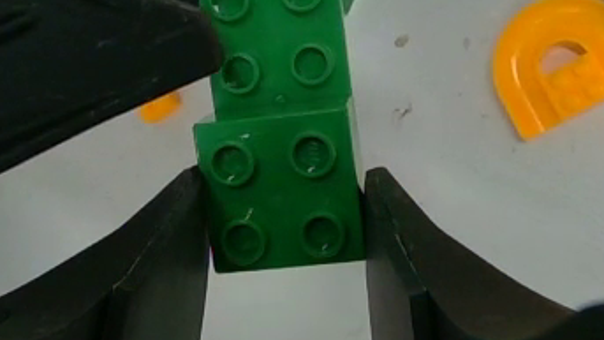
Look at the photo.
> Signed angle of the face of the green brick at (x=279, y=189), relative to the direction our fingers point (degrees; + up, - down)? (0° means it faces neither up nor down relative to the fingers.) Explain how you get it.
Normal (right, down, forward): (-0.08, 0.21, -0.97)
Fingers: (0.00, -0.83, 0.55)
Result: 44
